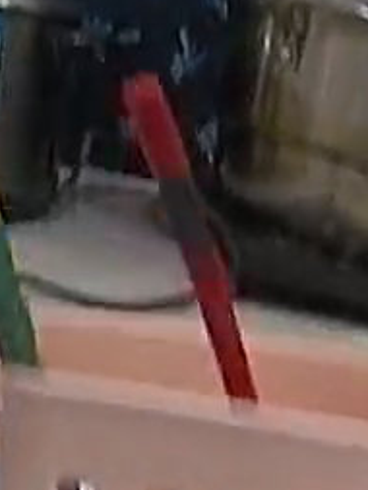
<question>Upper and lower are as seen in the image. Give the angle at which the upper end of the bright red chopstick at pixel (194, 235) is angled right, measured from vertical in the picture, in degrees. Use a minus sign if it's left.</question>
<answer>-19</answer>
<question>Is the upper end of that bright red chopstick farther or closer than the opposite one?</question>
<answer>Closer</answer>
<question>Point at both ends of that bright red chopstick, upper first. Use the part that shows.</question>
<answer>(134, 74) and (246, 401)</answer>
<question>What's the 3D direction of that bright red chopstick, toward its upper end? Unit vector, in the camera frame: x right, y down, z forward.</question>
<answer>[-0.24, -0.84, -0.48]</answer>
